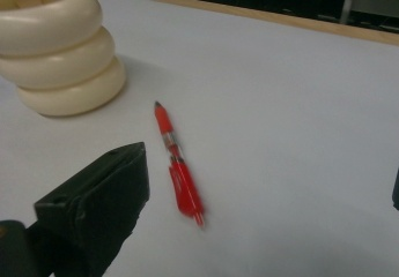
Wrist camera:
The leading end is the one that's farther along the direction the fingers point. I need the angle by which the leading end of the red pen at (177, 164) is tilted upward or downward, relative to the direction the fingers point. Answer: 28 degrees up
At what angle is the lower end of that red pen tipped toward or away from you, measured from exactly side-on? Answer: 44 degrees toward
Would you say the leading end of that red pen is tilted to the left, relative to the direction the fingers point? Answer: yep
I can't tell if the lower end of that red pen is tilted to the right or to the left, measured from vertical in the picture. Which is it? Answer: right
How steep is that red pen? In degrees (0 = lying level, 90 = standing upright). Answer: 1 degree
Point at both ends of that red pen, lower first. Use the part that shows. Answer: (197, 227) and (158, 101)
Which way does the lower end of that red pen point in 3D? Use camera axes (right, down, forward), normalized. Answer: (0.27, 0.66, -0.70)
